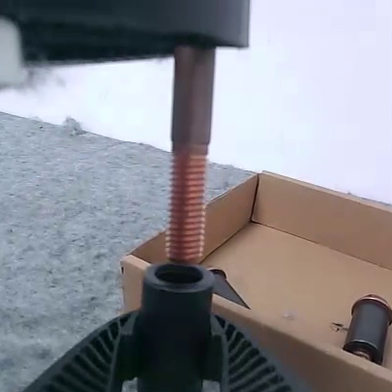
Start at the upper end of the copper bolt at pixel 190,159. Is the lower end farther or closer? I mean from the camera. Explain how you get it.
Ends: lower 185,262; upper 195,47
Axis, upper to lower (right, down, forward): [-0.05, 0.96, 0.27]
Result: farther
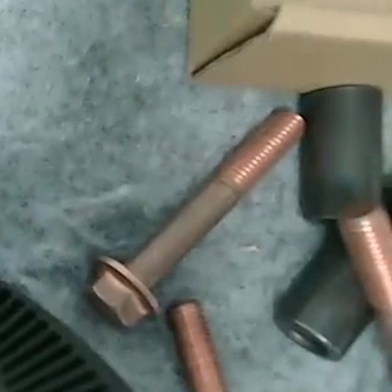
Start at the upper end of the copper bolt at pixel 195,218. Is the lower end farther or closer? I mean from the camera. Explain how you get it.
Ends: lower 103,311; upper 297,113
Axis, upper to lower (right, down, forward): [-0.60, 0.64, -0.48]
Result: closer
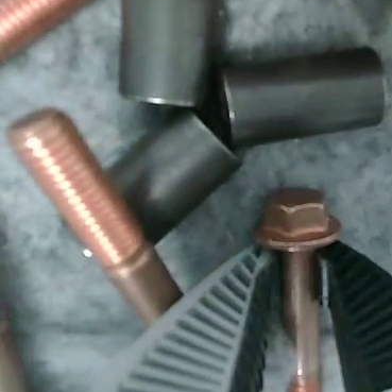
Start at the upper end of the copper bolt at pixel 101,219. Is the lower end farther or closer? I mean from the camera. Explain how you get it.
Ends: lower 165,313; upper 30,114
Axis, upper to lower (right, down, forward): [0.40, 0.80, 0.45]
Result: farther
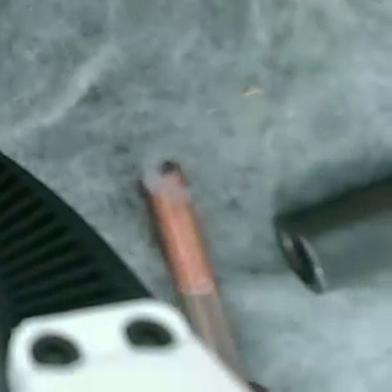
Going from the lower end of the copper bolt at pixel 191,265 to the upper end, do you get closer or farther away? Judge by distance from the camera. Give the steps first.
Ends: upper 159,163; lower 228,380
Axis, lower to upper (right, down, forward): [-0.23, -0.88, -0.42]
Result: closer
